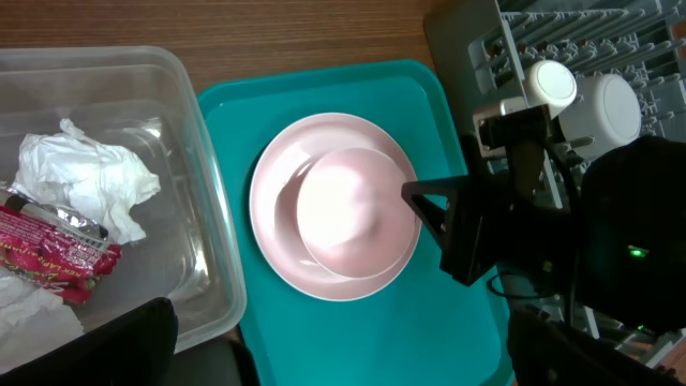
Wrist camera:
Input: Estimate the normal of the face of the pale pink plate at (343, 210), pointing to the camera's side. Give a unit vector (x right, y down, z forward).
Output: x=0.38, y=-0.14, z=-0.92
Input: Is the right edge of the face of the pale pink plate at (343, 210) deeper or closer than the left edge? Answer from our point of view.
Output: deeper
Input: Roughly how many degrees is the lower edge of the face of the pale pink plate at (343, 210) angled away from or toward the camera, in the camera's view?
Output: toward by 6°
